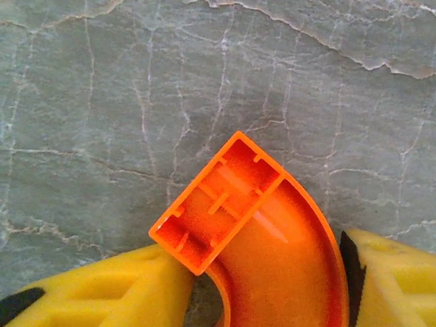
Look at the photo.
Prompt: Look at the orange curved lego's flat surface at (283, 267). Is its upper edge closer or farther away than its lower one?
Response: Closer.

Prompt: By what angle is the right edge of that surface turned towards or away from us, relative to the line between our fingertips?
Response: Away from us by 1°.

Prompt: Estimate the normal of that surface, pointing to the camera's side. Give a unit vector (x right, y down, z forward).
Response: (-0.15, 0.18, -0.97)

